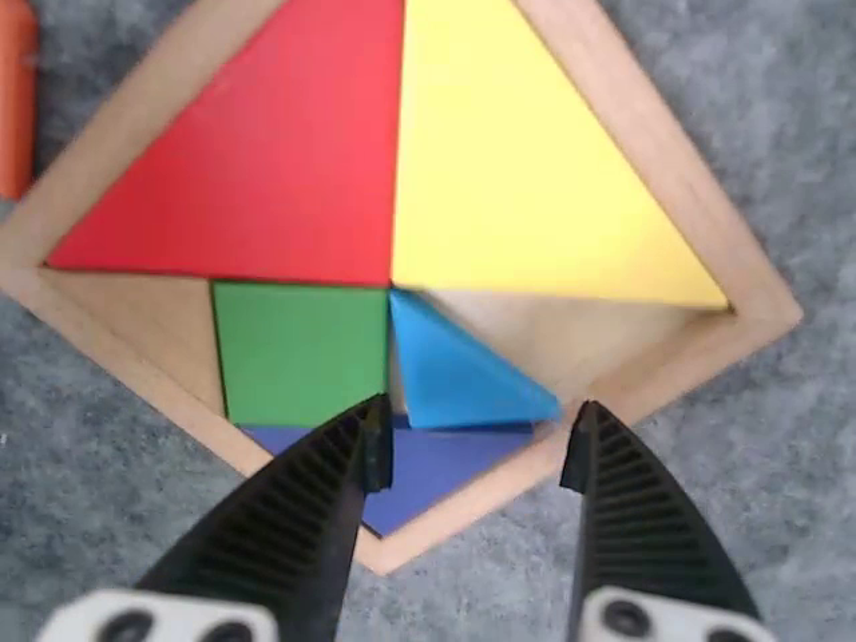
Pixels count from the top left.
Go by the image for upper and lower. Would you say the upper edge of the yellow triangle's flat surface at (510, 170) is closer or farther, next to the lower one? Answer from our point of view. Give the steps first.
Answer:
Normal (right, down, forward): [-0.03, 0.44, -0.90]
Result: closer
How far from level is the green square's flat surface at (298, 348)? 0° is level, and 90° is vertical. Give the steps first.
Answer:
Normal (right, down, forward): [-0.06, 0.45, -0.89]
Up: [-0.03, 0.45, -0.89]
Result: 1°
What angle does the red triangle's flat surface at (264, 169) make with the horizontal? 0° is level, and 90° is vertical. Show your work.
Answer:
Normal (right, down, forward): [-0.04, 0.44, -0.90]
Up: [-0.03, 0.45, -0.89]
Result: 1°
